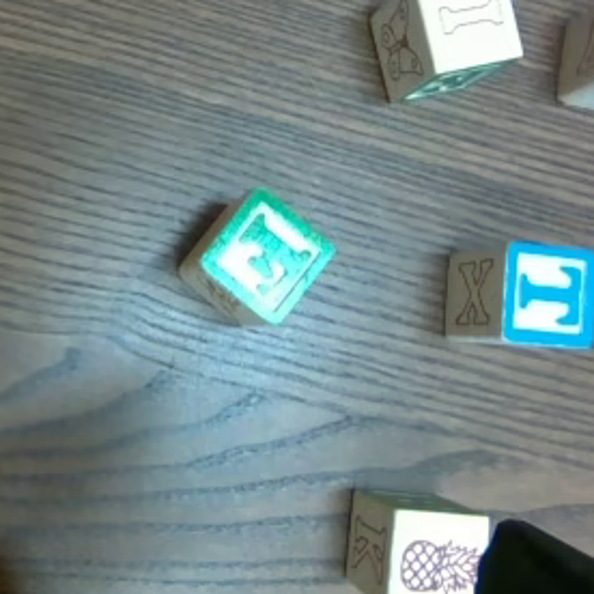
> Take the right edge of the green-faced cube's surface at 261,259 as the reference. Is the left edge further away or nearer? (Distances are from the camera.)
Nearer.
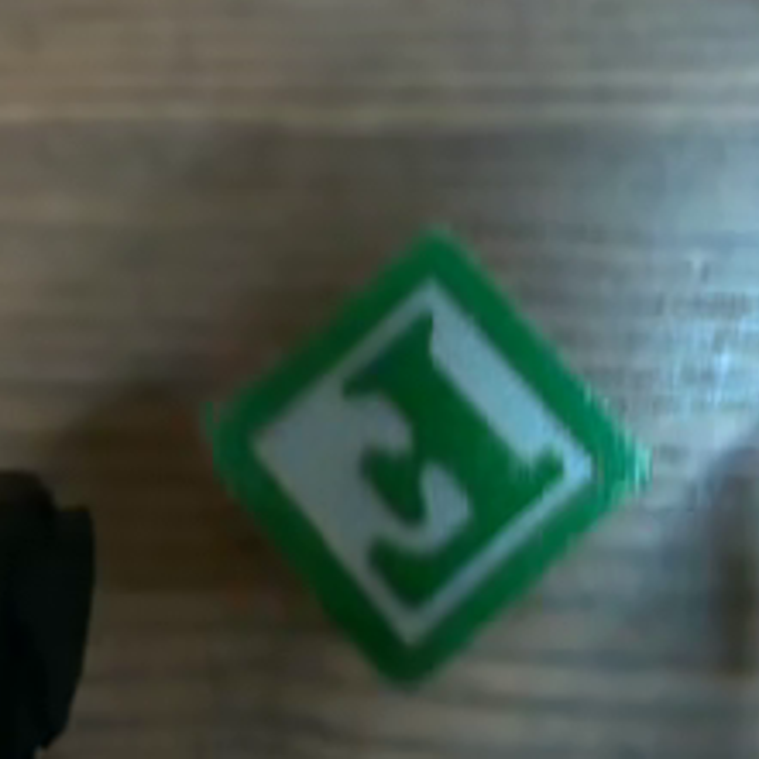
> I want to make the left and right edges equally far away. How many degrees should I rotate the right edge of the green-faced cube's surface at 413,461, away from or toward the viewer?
Turn it 5° away from the viewer.
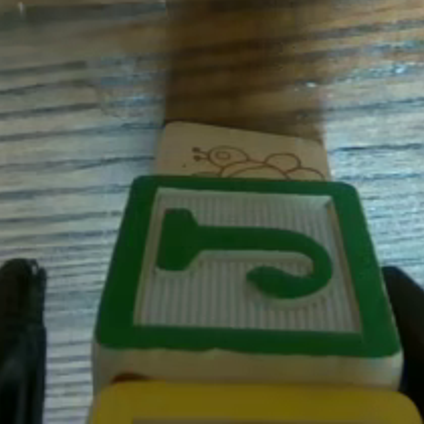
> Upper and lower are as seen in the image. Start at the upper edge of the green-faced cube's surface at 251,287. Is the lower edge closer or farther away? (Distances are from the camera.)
Closer.
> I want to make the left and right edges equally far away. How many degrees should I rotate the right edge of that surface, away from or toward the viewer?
Turn it 4° toward the viewer.
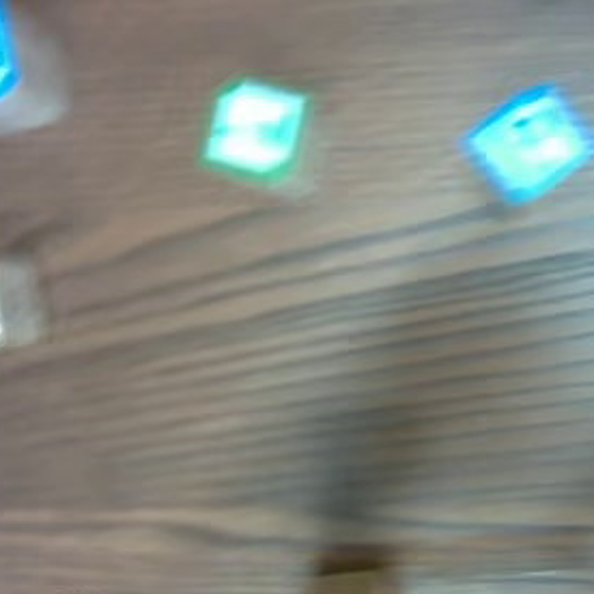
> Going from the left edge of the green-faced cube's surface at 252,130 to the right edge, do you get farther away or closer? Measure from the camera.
Closer.
